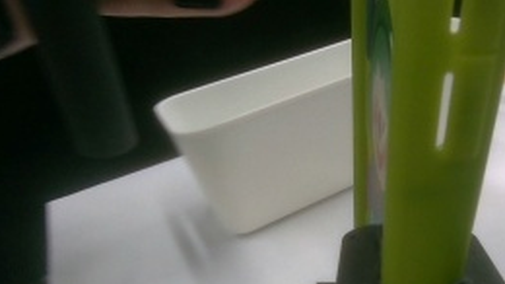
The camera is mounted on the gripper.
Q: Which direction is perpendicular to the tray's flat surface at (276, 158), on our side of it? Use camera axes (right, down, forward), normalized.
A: x=0.29, y=0.32, z=-0.90
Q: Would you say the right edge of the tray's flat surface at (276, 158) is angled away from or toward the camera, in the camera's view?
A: away from the camera
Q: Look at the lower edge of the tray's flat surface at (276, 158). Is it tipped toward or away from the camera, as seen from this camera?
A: away from the camera
